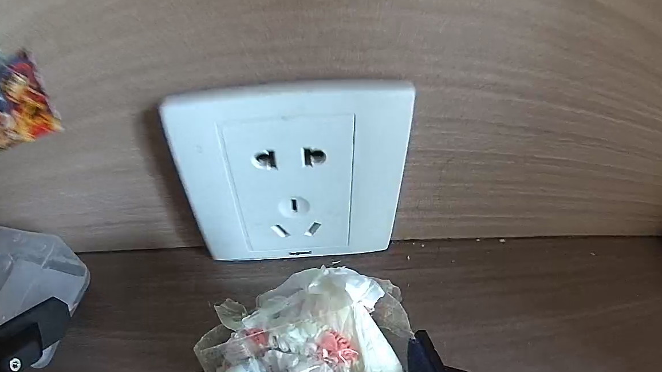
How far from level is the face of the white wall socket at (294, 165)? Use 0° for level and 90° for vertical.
88°.
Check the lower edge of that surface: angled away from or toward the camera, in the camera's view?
Away.
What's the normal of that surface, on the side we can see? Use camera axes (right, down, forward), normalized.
(0.05, 0.63, -0.78)
